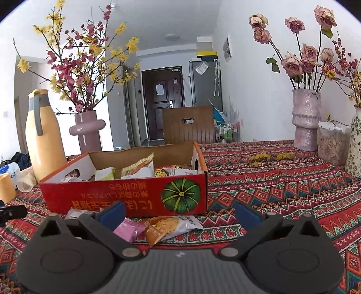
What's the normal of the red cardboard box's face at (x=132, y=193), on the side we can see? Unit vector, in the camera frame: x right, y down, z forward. (0.00, 0.28, -0.96)
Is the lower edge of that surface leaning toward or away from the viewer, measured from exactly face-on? away
